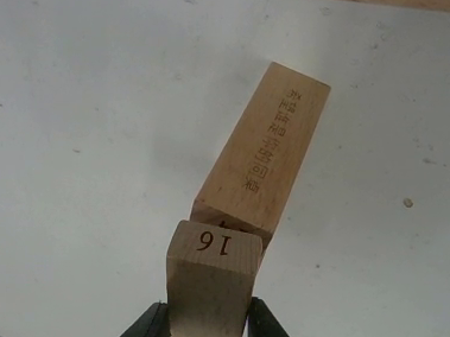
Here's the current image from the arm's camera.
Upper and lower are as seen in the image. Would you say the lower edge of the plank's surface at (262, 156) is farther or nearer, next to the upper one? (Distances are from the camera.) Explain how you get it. Normal (right, down, forward): [0.21, -0.65, -0.73]
Result: nearer
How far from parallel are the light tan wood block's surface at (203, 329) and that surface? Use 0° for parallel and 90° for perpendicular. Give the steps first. Normal (right, down, forward): [-0.21, 0.54, -0.81]
Other normal: [0.21, -0.65, -0.73]
Result: 79 degrees
